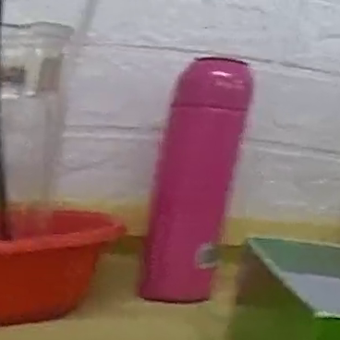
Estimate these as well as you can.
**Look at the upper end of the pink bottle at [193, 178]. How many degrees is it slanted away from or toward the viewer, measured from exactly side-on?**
1 degree toward

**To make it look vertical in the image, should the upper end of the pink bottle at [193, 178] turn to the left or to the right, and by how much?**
turn it 10 degrees left

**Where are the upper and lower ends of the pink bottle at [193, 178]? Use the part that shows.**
[220, 58] and [175, 301]

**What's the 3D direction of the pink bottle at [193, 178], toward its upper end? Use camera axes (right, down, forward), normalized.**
x=0.11, y=-0.99, z=0.00

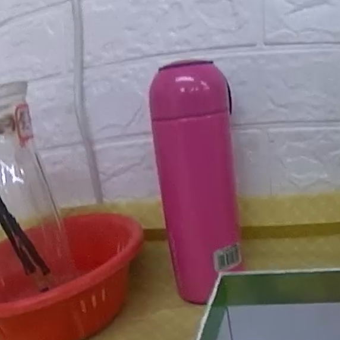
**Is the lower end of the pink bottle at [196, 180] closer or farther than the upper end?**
farther

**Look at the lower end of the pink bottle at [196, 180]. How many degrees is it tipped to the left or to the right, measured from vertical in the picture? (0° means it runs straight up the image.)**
8 degrees right

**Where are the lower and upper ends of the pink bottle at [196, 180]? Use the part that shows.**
[216, 300] and [182, 61]

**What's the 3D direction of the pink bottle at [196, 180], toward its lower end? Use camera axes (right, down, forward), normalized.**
x=0.17, y=0.97, z=0.14

